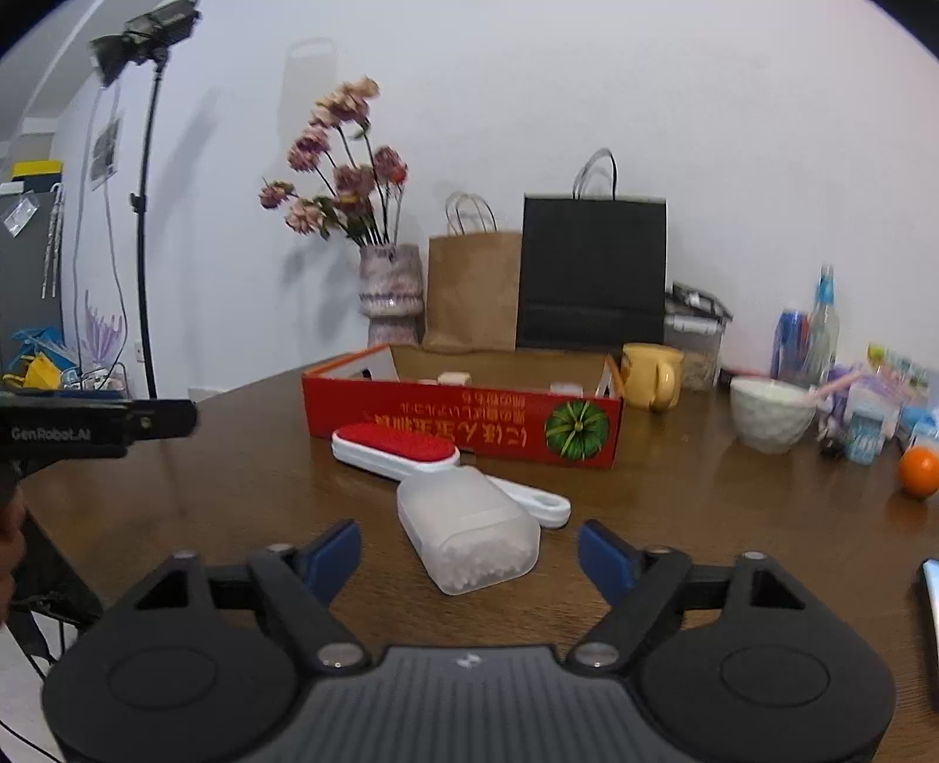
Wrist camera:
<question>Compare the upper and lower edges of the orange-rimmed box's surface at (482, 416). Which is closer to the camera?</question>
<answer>The upper edge.</answer>
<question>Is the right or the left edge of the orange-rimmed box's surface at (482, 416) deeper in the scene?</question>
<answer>The left edge.</answer>
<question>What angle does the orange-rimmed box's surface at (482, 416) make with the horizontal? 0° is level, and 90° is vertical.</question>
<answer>87 degrees.</answer>
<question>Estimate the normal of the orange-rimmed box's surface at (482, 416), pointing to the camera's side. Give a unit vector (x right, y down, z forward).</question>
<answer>[-0.24, 0.28, -0.93]</answer>
